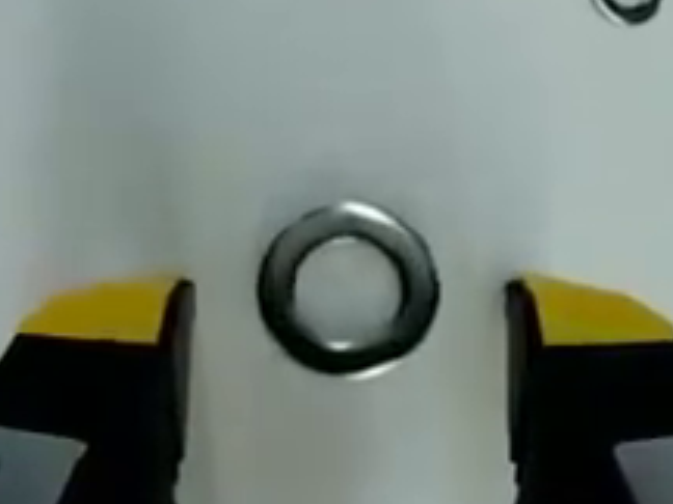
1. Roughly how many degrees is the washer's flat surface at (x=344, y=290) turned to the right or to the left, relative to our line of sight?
1° right.
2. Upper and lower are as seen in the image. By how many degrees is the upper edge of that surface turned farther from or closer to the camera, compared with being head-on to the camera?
6° closer.
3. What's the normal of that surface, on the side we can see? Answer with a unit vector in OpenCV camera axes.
(0.00, 0.05, -1.00)
